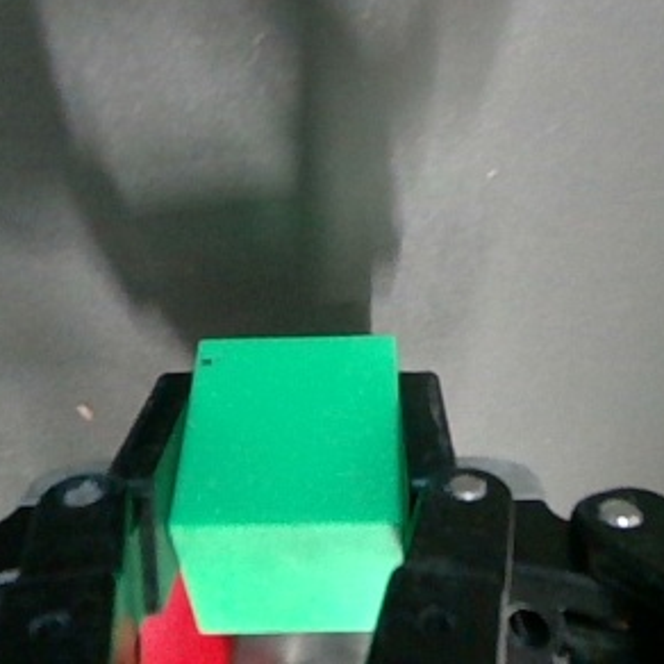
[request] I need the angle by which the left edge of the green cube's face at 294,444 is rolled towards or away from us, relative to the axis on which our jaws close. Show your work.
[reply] Normal (right, down, forward): (-0.04, -0.69, -0.72)
Line between the fingertips: (1.00, -0.02, -0.03)
Result: 1° away.
